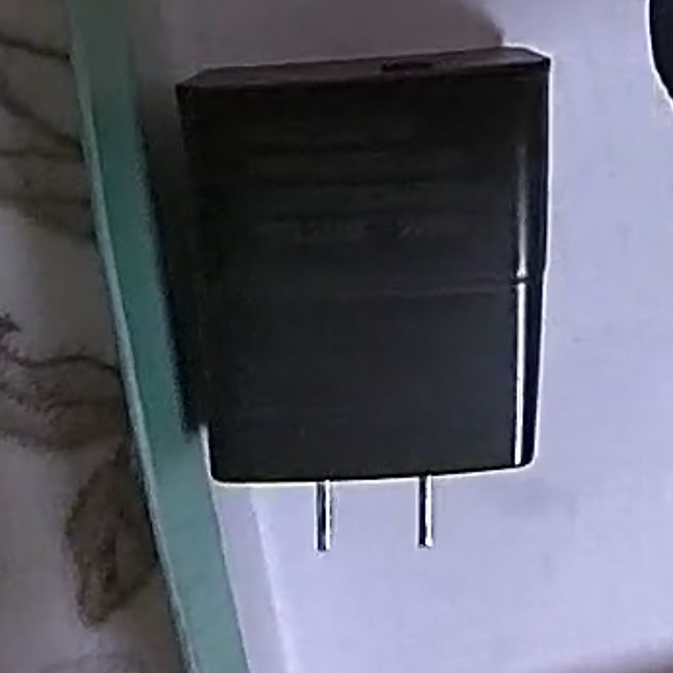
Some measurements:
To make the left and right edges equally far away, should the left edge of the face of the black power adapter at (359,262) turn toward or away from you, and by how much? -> Turn it toward me by 1 deg
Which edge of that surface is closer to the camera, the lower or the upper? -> The upper edge
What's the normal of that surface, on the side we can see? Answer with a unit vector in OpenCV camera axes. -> (-0.03, 0.32, -0.95)
